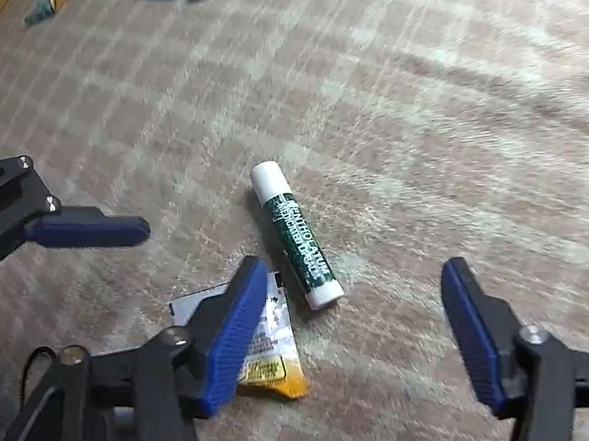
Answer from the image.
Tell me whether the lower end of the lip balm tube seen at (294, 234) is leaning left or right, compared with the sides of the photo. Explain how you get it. Ends: lower (330, 305); upper (260, 162)
Result: right
